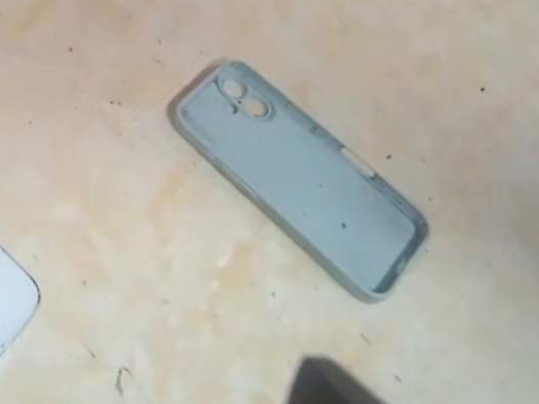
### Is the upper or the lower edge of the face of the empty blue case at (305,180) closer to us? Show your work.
Normal (right, down, forward): (0.43, -0.46, -0.78)
Result: lower

